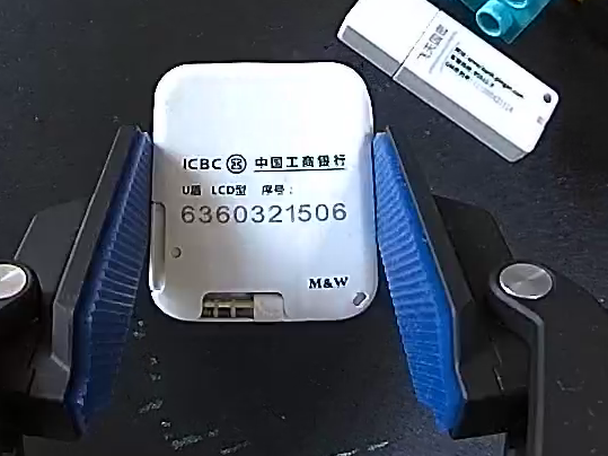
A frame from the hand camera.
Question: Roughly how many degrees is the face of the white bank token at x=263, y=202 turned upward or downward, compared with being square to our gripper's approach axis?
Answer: upward by 40°

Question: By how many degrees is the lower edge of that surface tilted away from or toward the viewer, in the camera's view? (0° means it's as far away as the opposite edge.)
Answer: toward the viewer by 7°

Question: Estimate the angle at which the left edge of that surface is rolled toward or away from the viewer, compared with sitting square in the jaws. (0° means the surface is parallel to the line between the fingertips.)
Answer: 0°

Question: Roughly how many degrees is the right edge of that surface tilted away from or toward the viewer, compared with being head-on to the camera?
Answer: 0°

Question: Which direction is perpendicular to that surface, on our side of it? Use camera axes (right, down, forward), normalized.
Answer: [0.06, -0.08, -0.99]

